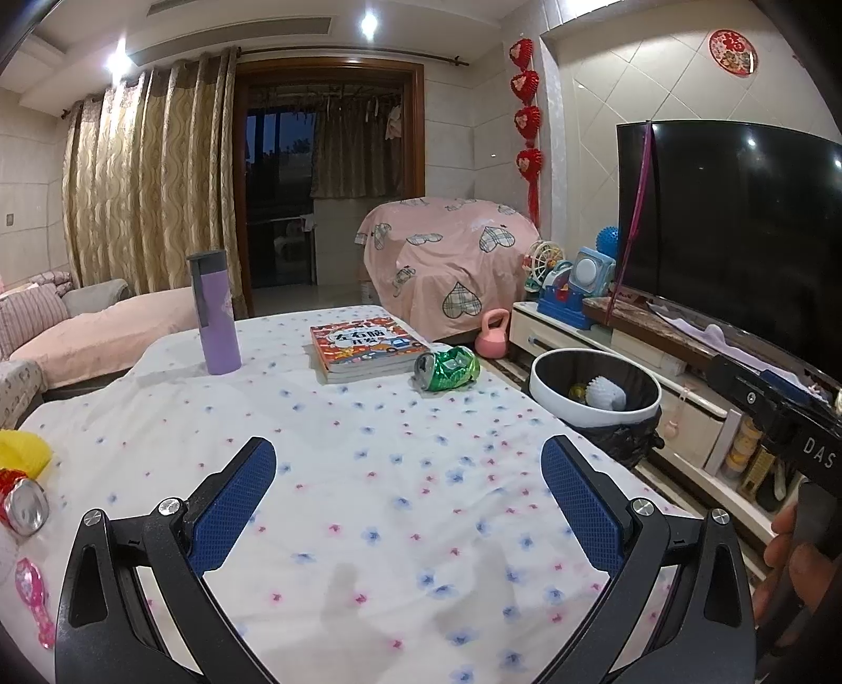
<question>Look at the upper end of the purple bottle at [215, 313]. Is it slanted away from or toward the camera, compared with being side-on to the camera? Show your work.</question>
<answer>Ends: upper [209, 252]; lower [225, 374]
Axis, lower to upper (right, down, forward): (0.05, -0.93, -0.36)
Result: toward the camera</answer>
